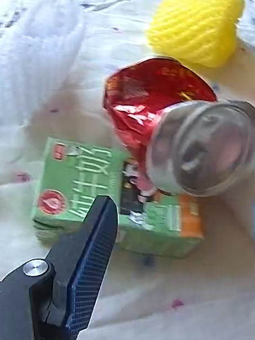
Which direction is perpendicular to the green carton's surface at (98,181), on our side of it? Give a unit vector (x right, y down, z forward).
(0.18, -0.48, -0.86)
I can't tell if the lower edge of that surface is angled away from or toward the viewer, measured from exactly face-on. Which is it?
Toward the viewer
